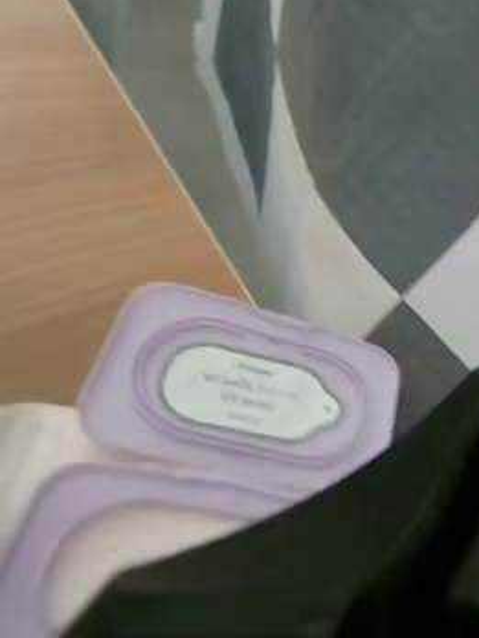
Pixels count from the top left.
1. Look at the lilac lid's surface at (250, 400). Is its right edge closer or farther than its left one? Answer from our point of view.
farther
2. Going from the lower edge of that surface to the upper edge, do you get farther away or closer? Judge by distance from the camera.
farther away
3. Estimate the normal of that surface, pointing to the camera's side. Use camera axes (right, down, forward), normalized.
(0.28, -0.58, -0.76)
